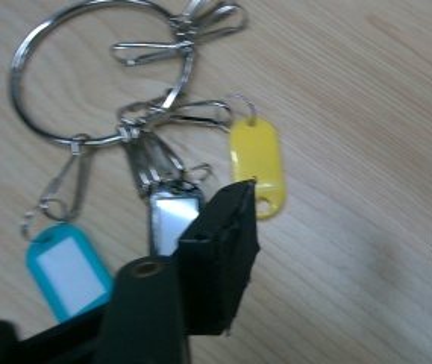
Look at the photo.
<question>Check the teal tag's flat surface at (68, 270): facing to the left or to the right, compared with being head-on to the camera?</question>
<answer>Left.</answer>
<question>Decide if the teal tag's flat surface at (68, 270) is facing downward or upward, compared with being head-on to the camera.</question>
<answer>Up.</answer>
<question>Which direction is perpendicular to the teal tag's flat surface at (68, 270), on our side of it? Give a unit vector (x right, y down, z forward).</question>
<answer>[-0.19, -0.36, -0.91]</answer>
